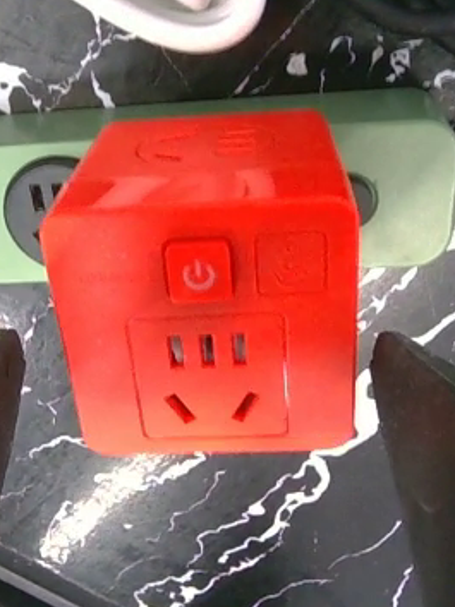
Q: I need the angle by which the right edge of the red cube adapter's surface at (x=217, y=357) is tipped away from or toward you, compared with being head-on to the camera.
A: 4 degrees toward me
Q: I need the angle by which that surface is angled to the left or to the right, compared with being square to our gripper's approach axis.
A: 5 degrees to the left
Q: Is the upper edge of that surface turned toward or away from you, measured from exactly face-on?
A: Toward me
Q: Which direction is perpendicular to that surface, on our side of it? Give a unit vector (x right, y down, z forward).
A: (-0.05, 0.52, -0.85)
